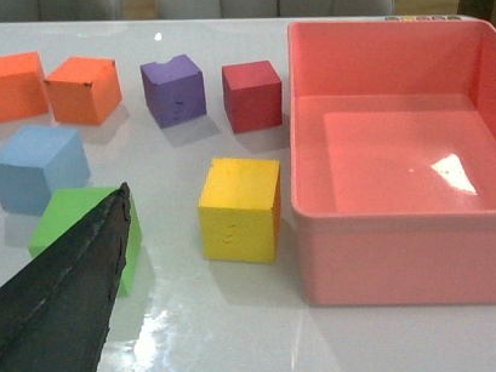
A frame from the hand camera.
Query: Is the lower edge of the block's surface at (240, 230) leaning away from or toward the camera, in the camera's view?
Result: Away
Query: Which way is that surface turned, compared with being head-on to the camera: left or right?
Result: Left
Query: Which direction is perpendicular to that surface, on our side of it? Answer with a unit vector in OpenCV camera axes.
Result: x=-0.14, y=0.66, z=-0.73
